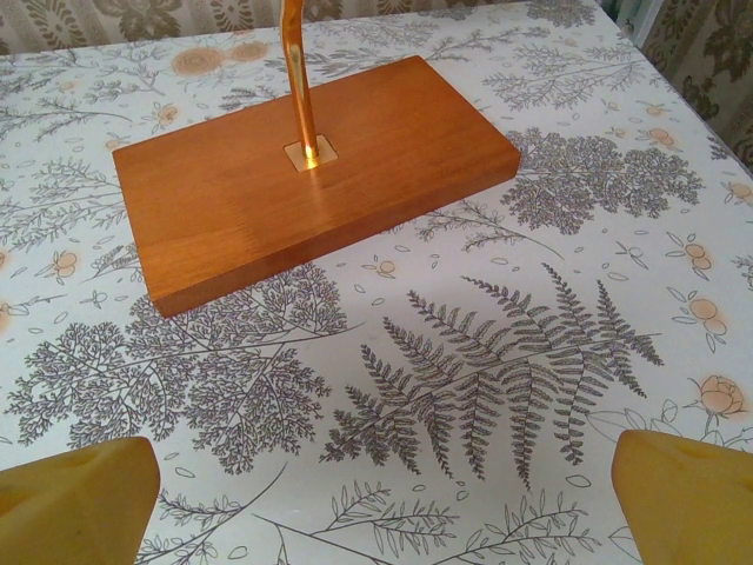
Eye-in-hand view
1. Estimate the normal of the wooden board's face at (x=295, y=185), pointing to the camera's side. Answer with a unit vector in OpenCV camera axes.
x=-0.02, y=-0.55, z=-0.84
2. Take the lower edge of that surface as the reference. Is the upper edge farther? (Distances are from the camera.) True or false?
true
